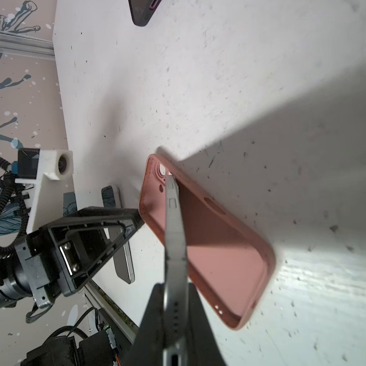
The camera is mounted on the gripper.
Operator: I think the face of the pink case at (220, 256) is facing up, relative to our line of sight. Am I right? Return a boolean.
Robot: false
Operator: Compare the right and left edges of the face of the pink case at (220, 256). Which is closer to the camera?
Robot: the right edge
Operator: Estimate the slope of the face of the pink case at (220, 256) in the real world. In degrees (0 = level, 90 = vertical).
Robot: 4°
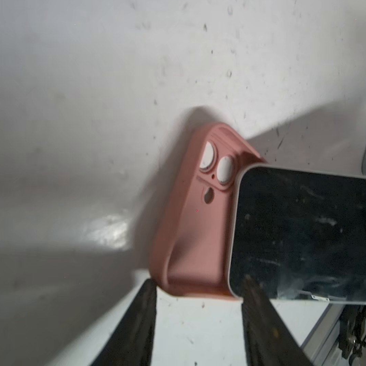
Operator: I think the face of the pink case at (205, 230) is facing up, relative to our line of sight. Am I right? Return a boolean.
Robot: false
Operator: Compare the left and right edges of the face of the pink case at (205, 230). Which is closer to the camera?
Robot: the left edge
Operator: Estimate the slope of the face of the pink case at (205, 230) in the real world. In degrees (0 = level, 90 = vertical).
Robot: 5°
